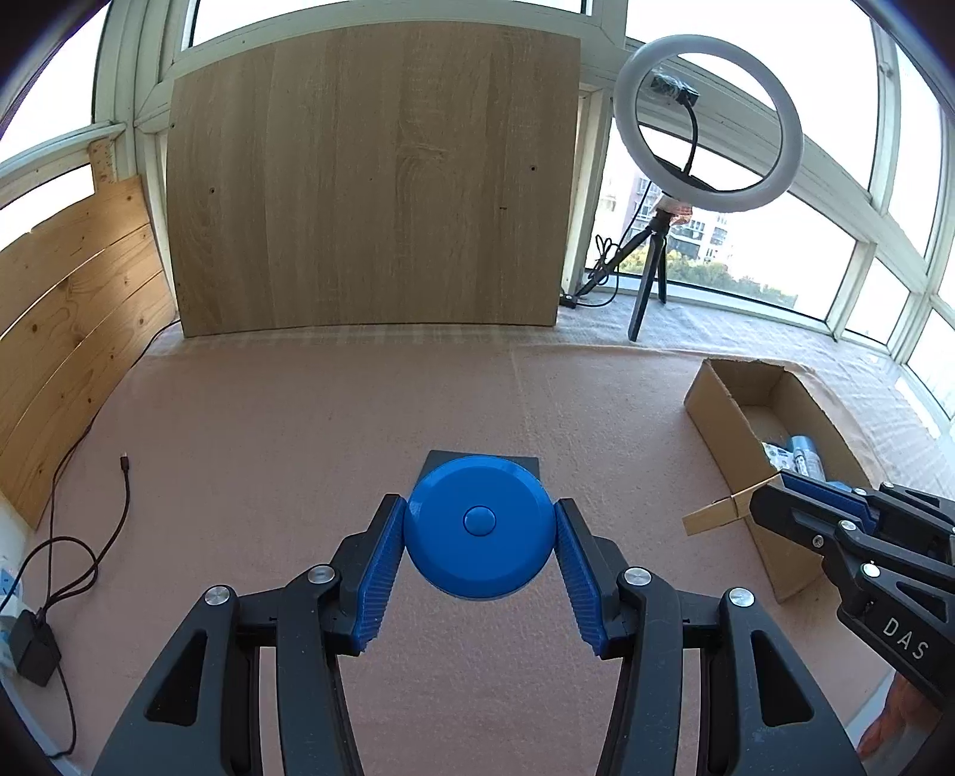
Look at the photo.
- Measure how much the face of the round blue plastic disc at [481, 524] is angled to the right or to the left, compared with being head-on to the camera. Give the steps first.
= Normal (right, down, forward): [0.00, -0.57, -0.82]
Result: 0 degrees
